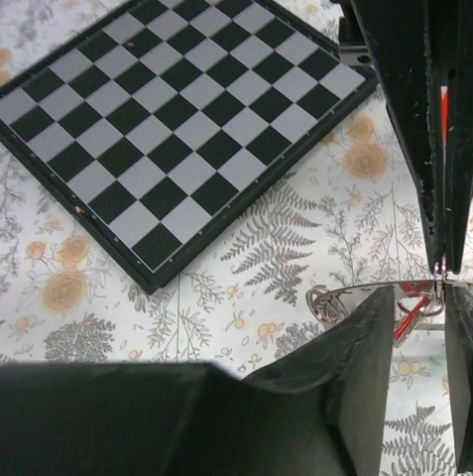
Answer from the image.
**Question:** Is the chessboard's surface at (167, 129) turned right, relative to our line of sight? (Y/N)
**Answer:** N

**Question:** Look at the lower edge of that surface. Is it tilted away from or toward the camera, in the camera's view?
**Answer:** Toward.

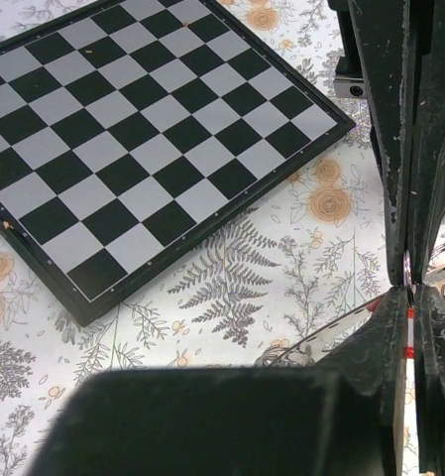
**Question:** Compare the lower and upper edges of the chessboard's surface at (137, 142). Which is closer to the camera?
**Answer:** Lower.

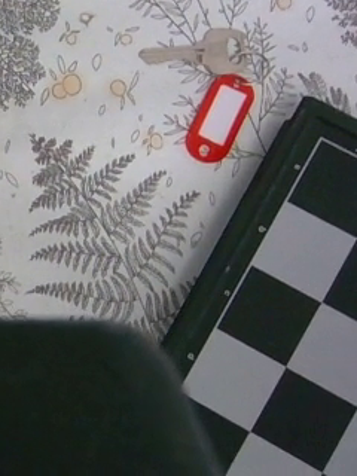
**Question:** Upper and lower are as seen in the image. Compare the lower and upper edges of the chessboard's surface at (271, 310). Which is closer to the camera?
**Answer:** Upper.

